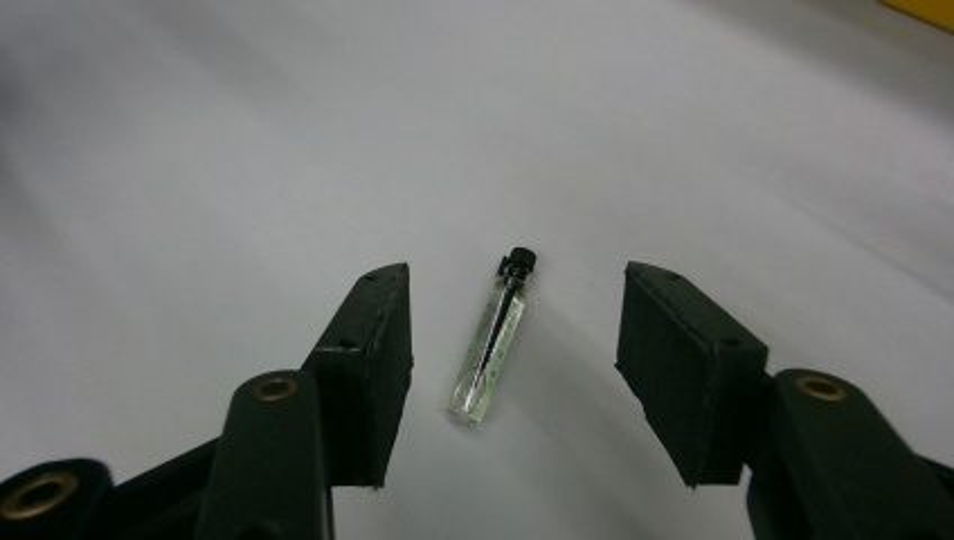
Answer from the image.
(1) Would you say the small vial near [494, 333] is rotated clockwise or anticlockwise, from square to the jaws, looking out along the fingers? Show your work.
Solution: Ends: upper [524, 248]; lower [463, 420]
Axis, lower to upper (right, down, forward): x=0.33, y=-0.88, z=0.35
Fingers: x=-0.01, y=-0.31, z=0.95
Result: clockwise
